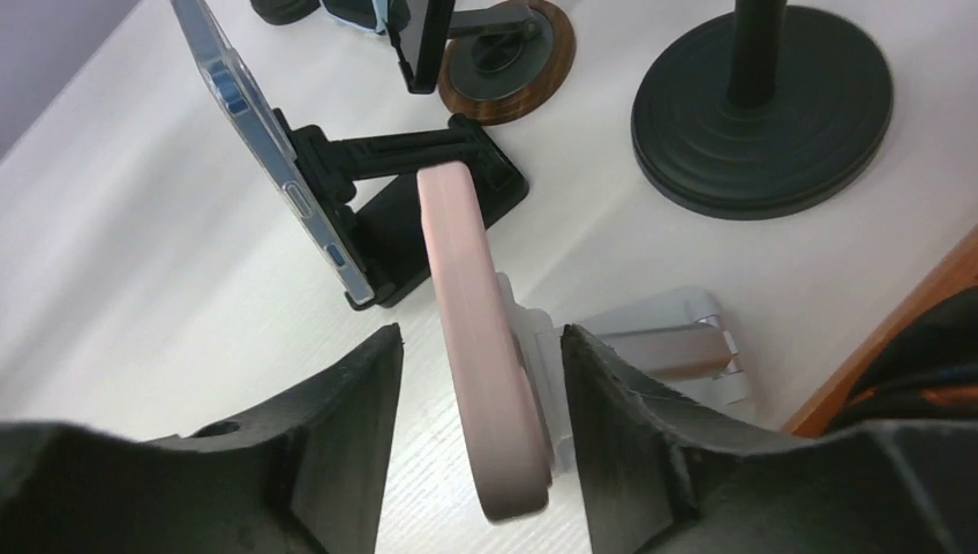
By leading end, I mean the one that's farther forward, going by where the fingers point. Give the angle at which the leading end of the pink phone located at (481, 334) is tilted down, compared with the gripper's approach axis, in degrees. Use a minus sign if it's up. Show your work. Ends: upper (440, 165); lower (524, 515)
Axis, lower to upper (right, down, forward): (-0.23, -0.87, 0.44)
Fingers: (0.00, -0.77, 0.63)
Result: -12
